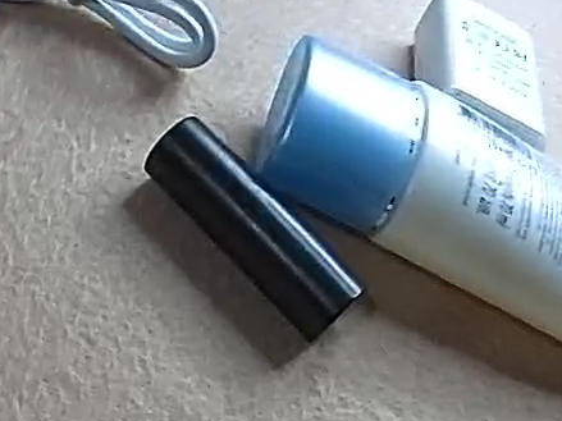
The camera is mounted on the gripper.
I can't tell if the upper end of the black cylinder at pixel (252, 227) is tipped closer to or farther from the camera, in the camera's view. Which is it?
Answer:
Farther.
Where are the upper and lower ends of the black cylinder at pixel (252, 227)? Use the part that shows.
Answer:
(163, 134) and (338, 322)
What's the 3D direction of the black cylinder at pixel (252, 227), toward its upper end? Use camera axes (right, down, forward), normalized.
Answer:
(-0.68, -0.70, 0.19)
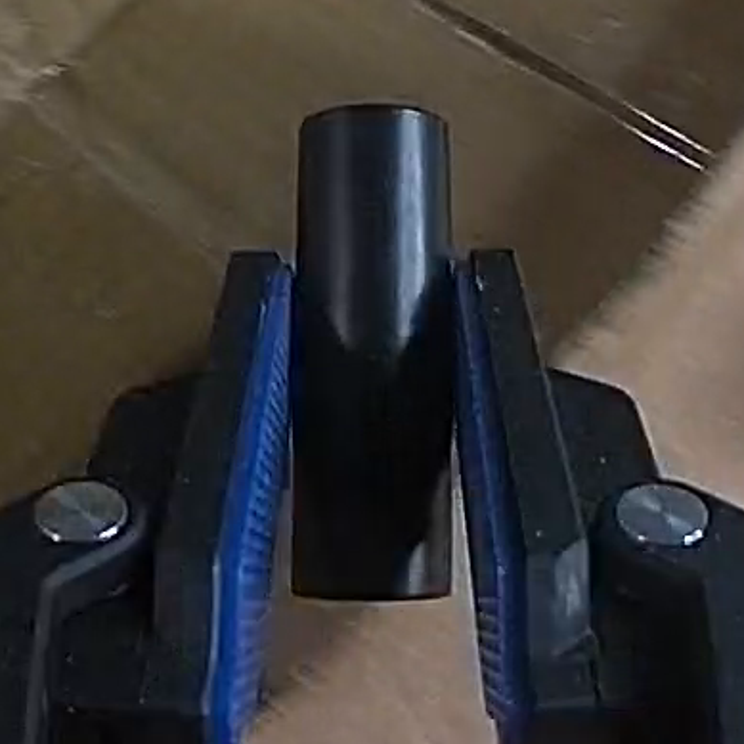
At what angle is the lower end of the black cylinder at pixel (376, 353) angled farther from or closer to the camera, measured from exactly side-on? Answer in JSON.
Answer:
{"direction": "closer", "degrees": 3}
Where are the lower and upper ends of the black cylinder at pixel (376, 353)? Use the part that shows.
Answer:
(377, 601) and (374, 104)
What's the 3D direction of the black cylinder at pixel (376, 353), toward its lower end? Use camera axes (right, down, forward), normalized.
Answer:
(0.00, 1.00, -0.03)
